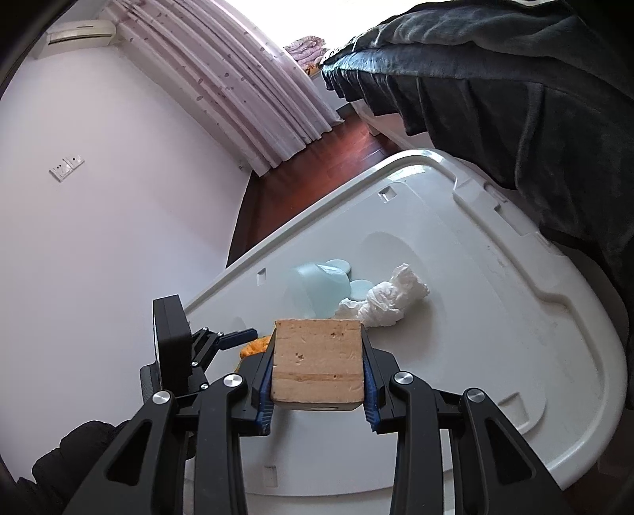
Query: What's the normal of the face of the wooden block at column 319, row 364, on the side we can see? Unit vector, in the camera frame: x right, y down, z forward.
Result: (-0.06, -0.70, -0.72)
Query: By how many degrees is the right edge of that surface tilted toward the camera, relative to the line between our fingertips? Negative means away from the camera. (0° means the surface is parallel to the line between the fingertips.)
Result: 3
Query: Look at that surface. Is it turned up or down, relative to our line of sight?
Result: Up.
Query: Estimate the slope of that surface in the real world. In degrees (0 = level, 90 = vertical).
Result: 31 deg.
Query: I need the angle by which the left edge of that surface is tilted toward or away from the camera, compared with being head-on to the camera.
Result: Away by 3 deg.
